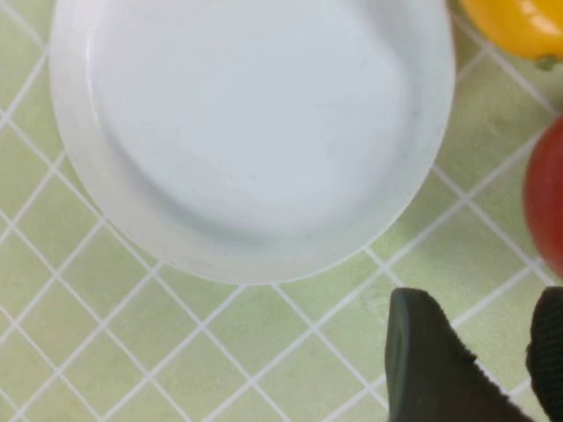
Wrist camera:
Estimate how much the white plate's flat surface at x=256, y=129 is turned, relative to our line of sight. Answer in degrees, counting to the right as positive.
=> -20
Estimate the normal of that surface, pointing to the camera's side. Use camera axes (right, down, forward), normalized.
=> (-0.30, 0.18, -0.94)
